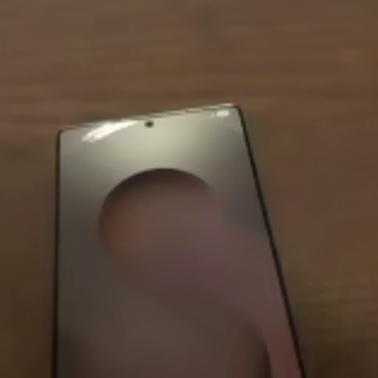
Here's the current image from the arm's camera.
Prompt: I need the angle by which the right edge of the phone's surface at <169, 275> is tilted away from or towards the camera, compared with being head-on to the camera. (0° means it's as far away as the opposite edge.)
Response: 4° towards

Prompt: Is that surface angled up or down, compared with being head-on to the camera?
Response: up

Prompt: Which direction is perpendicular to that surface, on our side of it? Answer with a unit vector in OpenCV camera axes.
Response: x=-0.05, y=-0.61, z=-0.79

